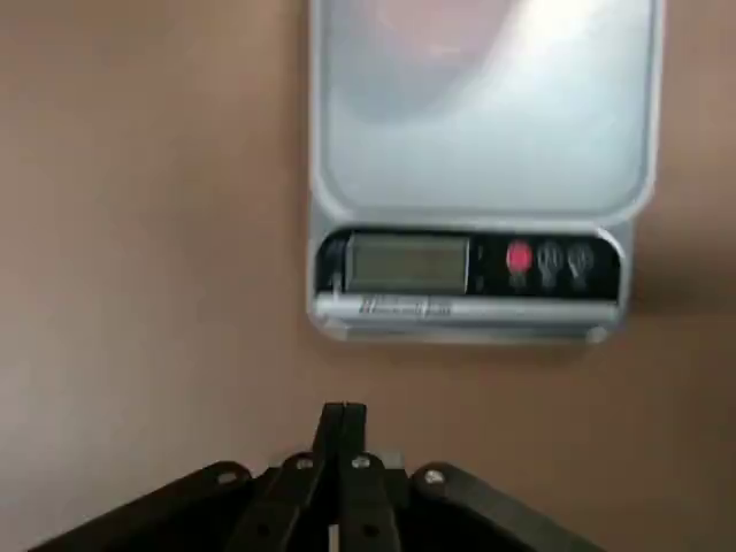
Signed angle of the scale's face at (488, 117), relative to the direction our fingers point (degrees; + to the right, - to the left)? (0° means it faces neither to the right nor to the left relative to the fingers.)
3
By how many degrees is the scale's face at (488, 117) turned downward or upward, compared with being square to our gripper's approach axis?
3° up
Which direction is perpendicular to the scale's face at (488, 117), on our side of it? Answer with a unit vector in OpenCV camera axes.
(0.03, 0.06, -1.00)
